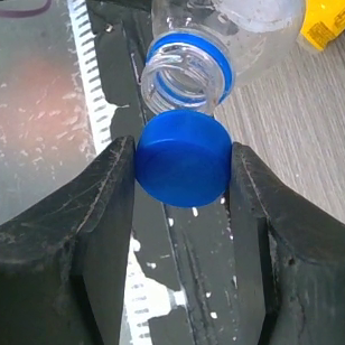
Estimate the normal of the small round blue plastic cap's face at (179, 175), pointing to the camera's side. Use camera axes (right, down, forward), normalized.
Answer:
x=-0.10, y=0.69, z=-0.72
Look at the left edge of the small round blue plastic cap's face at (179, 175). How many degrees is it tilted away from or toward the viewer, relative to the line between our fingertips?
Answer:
4° away from the viewer
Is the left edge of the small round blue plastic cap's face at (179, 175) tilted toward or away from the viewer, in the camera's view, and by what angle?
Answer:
7° away from the viewer
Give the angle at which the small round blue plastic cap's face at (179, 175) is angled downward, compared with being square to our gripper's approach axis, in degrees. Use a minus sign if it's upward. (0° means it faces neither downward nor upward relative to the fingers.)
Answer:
-16
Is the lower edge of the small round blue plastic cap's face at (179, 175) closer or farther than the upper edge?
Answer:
farther
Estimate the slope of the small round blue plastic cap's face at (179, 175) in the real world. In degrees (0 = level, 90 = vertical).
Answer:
49°
